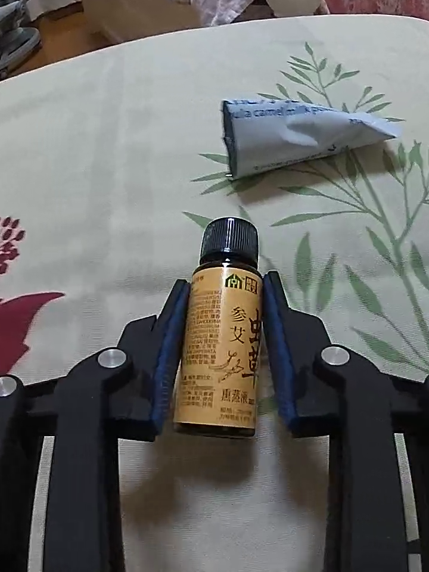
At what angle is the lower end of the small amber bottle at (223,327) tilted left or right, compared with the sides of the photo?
5° left
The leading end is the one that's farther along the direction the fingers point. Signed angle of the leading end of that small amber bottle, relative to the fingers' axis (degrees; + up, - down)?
38
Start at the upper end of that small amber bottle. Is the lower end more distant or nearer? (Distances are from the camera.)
Nearer
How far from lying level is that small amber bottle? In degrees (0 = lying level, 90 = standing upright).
4°
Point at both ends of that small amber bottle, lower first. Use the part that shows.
(214,435) and (231,217)
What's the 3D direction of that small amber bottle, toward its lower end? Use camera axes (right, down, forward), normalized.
[-0.09, 0.92, -0.38]
